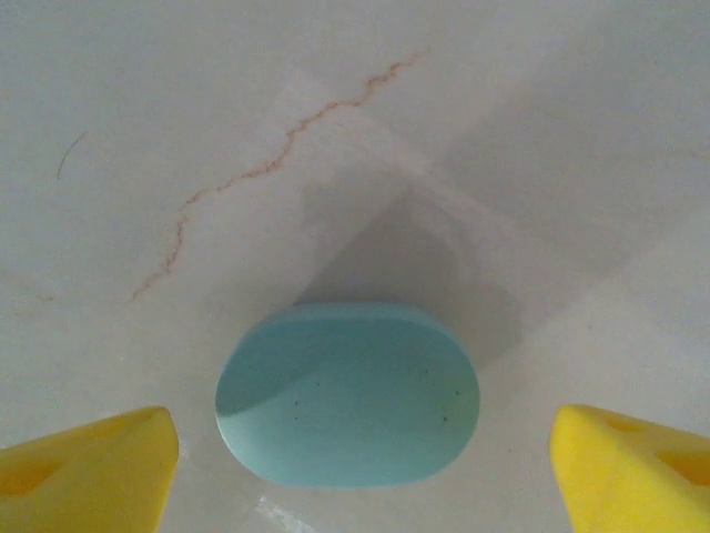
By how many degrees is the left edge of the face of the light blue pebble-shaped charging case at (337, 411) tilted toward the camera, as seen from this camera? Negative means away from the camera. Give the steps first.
Normal (right, down, forward): [0.01, 0.17, -0.99]
Result: -2
